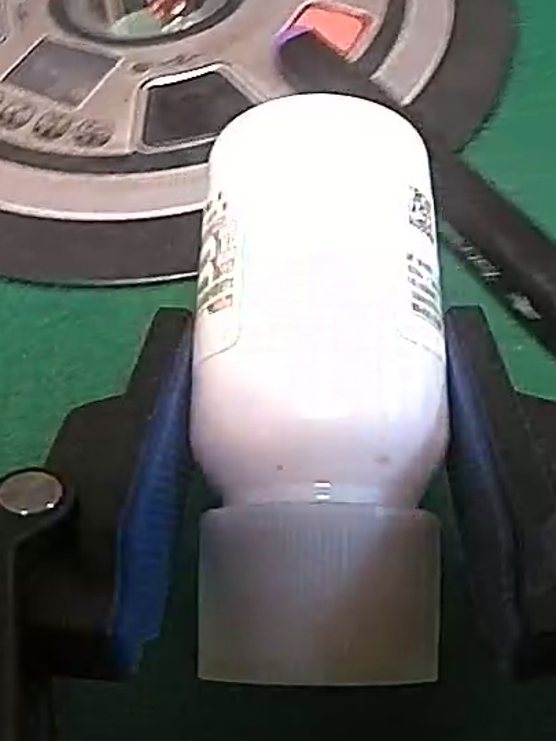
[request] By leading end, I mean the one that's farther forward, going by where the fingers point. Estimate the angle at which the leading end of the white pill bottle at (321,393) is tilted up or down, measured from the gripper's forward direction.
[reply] 41 degrees up
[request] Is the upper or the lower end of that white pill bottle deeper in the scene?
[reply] Upper
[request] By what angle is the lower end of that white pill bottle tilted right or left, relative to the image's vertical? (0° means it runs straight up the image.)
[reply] 2 degrees left
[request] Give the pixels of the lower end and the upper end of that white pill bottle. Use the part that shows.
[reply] (309,687) and (331,95)
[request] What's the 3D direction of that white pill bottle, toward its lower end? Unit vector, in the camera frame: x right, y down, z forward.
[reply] x=-0.06, y=0.96, z=-0.28
